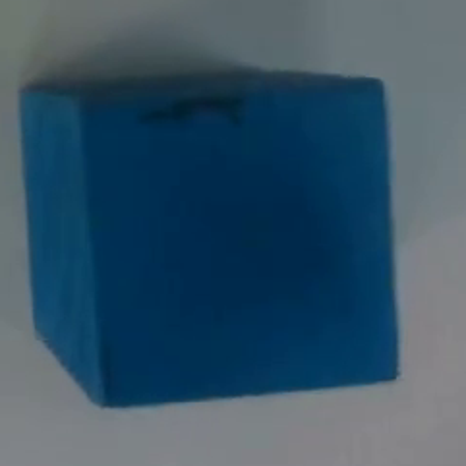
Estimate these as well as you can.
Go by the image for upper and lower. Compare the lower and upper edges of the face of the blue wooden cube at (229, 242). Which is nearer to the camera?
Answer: upper
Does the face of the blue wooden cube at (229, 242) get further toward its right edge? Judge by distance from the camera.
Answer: yes
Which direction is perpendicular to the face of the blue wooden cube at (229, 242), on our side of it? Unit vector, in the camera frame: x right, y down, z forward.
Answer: (0.31, 0.13, -0.94)
